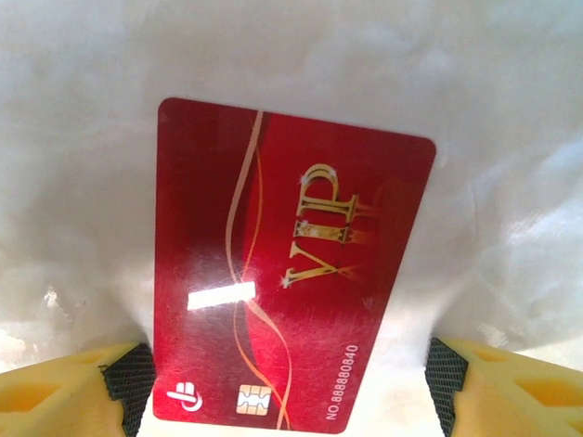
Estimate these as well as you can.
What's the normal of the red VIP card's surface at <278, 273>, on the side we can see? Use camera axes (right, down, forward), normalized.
[0.05, 0.40, -0.91]
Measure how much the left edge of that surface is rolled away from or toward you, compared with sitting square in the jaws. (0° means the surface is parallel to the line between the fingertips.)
Toward by 2 deg.
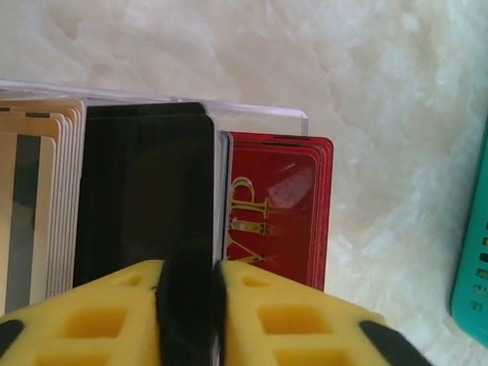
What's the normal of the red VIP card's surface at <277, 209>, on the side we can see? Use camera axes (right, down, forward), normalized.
[-0.12, 0.08, -0.99]
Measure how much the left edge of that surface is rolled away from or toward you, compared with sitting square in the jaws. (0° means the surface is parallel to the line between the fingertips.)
Away by 15 deg.
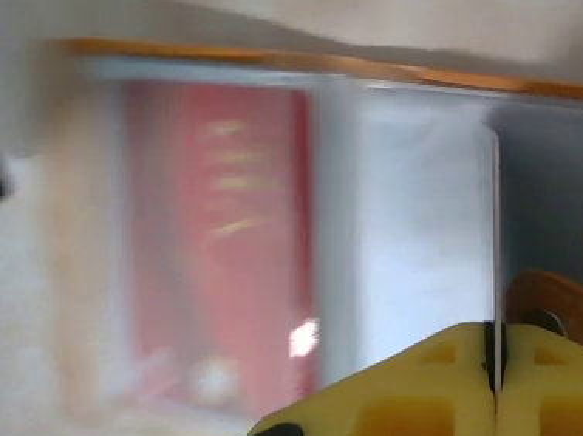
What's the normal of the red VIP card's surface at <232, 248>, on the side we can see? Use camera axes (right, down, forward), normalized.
[-0.69, 0.25, -0.68]
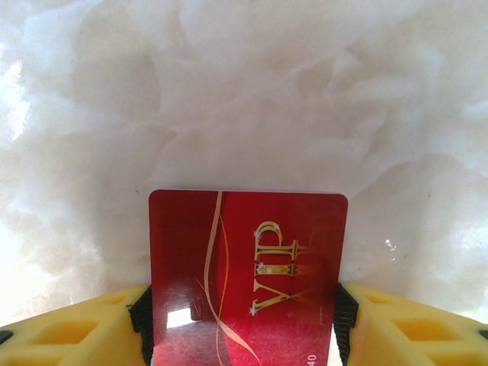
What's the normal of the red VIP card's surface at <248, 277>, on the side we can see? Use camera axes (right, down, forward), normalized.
[0.05, 0.21, -0.98]
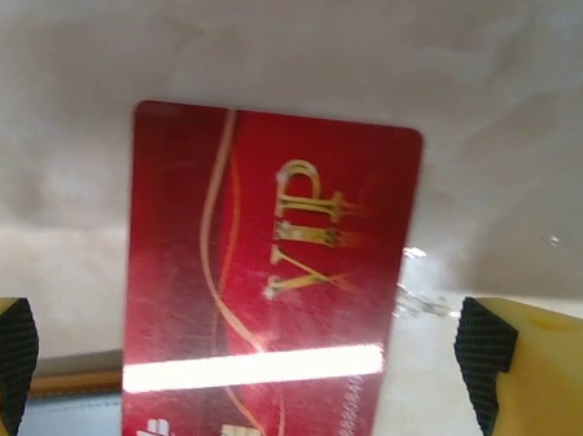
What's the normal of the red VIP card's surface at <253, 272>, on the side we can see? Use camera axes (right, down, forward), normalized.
[-0.06, 0.49, -0.87]
